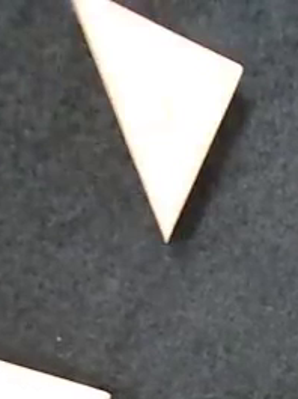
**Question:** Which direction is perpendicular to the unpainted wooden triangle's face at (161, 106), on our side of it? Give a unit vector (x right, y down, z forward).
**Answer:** x=-0.04, y=-0.16, z=-0.99

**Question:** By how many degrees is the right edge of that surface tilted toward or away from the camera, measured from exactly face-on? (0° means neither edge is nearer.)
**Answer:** toward the camera by 1°

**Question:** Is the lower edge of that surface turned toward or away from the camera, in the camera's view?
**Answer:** toward the camera

